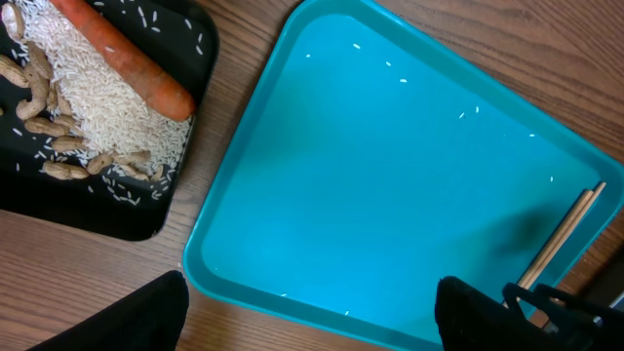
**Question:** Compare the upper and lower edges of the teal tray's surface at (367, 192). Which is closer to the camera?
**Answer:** The upper edge.

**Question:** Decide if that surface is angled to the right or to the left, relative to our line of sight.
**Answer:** To the right.

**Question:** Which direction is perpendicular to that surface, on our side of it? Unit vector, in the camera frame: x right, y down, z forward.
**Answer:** (0.14, 0.35, -0.92)

